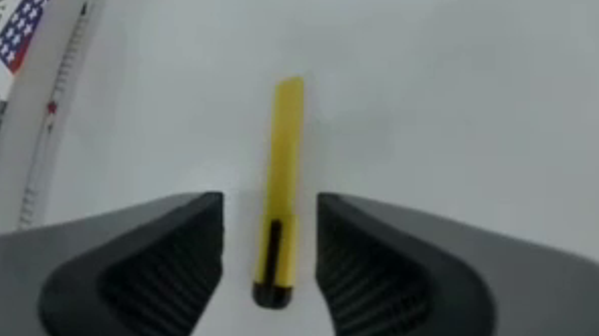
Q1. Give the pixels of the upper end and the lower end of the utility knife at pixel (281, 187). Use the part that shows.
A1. (291, 77) and (269, 308)

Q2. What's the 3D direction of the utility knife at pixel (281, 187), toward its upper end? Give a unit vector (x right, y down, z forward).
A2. [0.08, -1.00, 0.05]

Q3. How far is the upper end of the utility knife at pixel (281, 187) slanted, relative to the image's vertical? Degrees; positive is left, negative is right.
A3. -5

